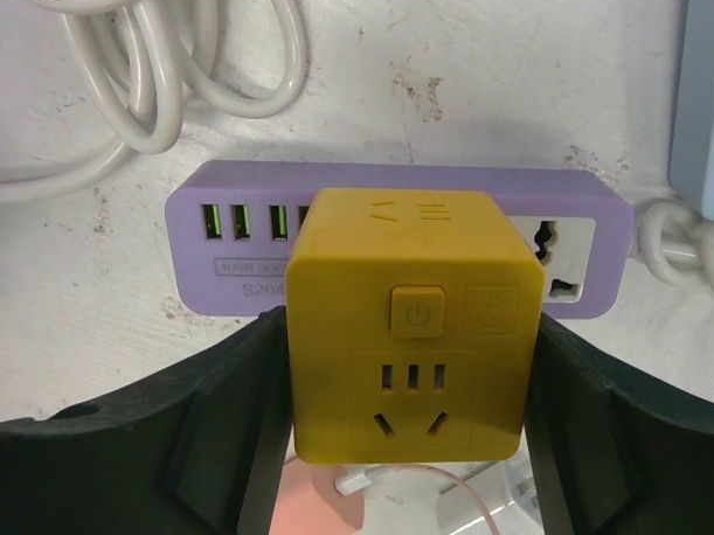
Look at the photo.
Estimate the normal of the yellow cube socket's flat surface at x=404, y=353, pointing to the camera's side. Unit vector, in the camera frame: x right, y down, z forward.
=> (-0.04, 0.38, -0.92)
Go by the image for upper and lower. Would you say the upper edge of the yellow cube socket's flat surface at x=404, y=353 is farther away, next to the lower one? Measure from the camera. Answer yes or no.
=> No.
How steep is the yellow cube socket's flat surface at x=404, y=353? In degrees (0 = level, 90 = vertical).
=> 5°.
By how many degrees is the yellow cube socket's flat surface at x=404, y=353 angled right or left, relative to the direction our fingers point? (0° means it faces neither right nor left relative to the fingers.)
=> Right by 5°.
